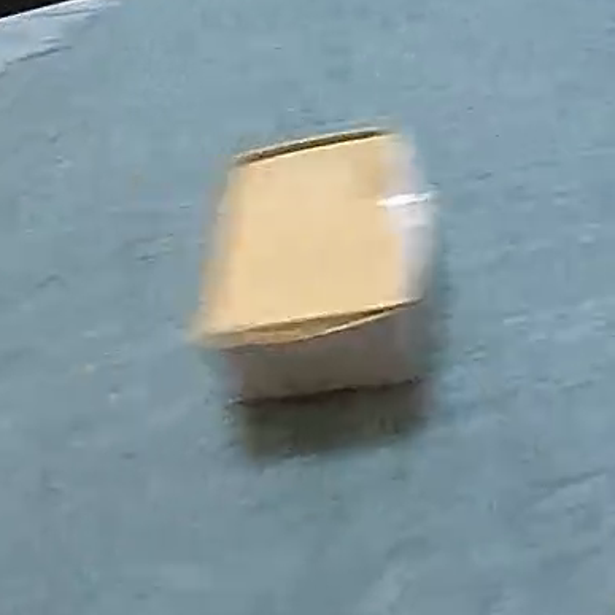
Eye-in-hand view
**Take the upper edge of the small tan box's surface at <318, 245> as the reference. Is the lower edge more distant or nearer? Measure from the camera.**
nearer

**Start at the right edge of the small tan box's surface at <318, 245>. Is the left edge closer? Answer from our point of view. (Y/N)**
N

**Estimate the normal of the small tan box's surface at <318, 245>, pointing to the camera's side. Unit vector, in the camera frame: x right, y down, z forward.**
x=-0.22, y=-0.68, z=-0.70

